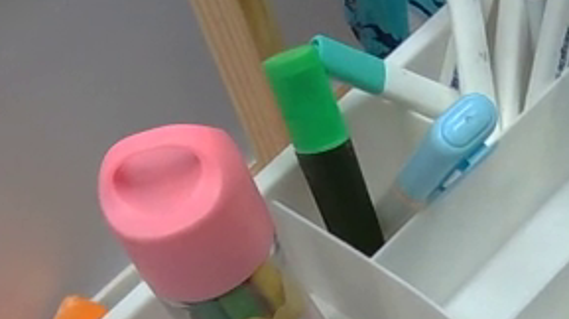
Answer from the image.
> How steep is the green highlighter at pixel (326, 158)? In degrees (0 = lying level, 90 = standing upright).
62 degrees.
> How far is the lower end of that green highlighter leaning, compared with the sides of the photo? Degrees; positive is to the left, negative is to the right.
-21
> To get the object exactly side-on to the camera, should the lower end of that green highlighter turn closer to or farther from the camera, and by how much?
Turn it closer to the camera by 13 degrees.
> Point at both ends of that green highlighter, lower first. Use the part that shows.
(365, 257) and (284, 51)
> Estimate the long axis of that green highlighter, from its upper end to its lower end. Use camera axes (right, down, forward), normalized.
x=0.40, y=0.90, z=0.20
